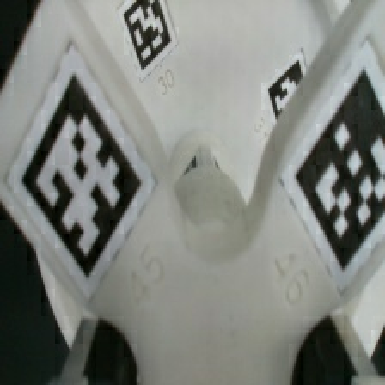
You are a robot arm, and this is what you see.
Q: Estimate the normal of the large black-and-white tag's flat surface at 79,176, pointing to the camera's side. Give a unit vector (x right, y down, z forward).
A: x=0.01, y=0.36, z=-0.93
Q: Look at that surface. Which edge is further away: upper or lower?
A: The lower edge.
